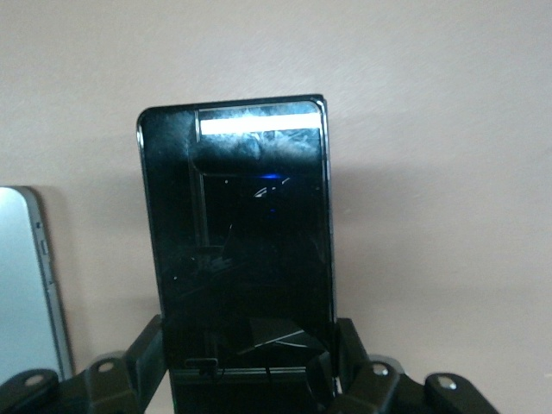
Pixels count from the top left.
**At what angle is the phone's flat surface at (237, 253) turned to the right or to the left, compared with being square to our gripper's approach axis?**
to the left by 3 deg

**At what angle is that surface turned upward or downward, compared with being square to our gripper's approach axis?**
downward by 2 deg

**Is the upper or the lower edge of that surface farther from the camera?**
the lower edge

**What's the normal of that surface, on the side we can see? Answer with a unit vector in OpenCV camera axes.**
x=-0.06, y=0.15, z=-0.99

